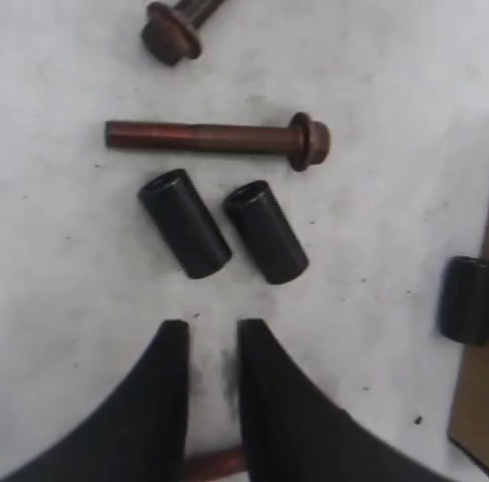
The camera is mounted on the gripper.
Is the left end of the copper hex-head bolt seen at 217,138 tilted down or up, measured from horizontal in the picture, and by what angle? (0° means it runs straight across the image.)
3 degrees up.
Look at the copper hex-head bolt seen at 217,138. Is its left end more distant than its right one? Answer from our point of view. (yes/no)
No.
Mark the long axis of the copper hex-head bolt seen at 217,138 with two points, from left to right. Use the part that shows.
104,132 and 330,144
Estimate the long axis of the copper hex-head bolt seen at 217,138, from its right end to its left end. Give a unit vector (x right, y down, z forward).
x=-0.95, y=0.00, z=-0.31
